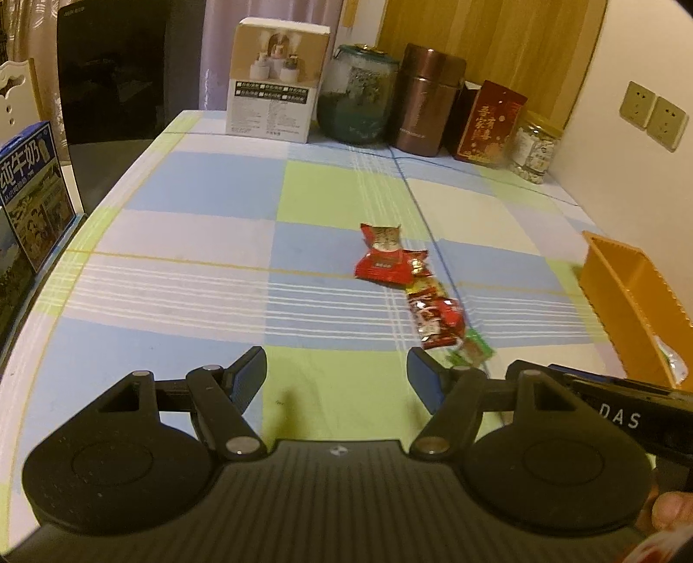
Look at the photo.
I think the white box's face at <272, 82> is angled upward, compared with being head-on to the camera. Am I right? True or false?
False.
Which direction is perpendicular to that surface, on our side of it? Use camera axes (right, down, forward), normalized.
x=0.07, y=0.72, z=-0.69
